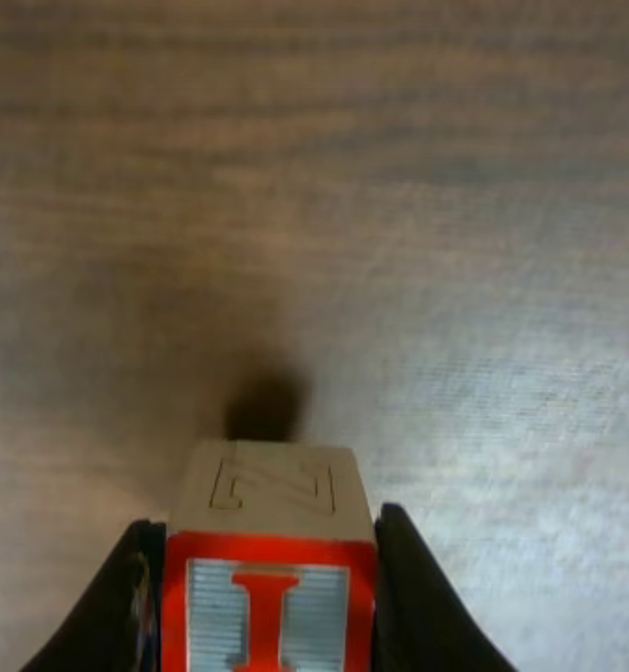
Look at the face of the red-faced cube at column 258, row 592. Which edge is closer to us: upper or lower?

the upper edge

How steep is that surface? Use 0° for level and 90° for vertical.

12°

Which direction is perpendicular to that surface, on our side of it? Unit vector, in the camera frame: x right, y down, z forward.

(0.08, 0.22, -0.97)

